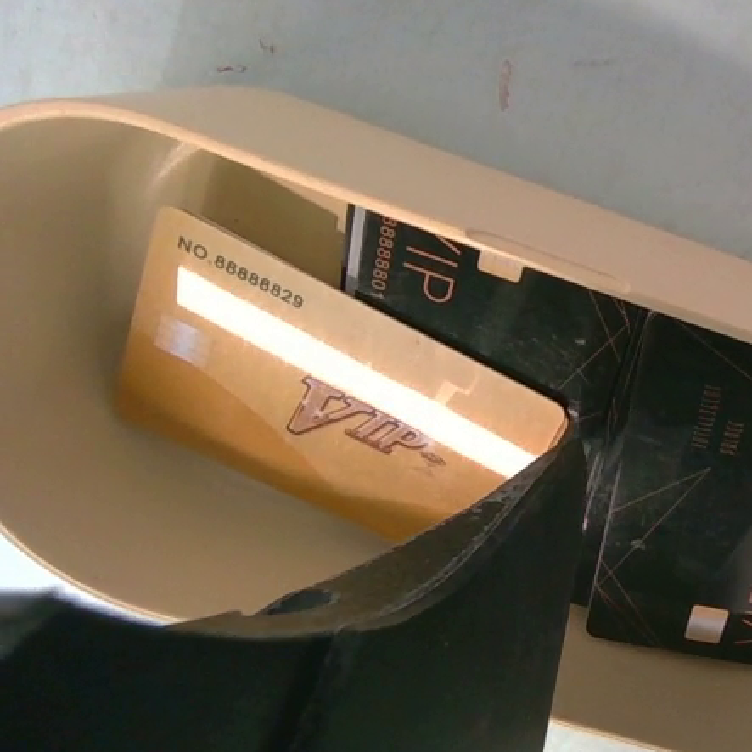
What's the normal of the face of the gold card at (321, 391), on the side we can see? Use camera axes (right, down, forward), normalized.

[-0.42, 0.45, -0.78]

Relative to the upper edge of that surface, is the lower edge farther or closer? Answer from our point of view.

farther

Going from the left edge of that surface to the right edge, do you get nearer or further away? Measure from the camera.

nearer

